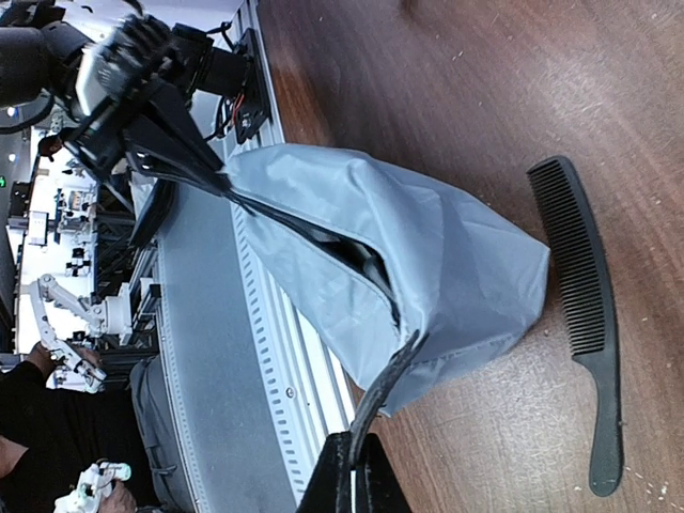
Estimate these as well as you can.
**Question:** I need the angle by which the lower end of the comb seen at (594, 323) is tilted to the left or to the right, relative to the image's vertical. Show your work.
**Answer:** Ends: lower (611, 495); upper (545, 159)
Result: right by 11°

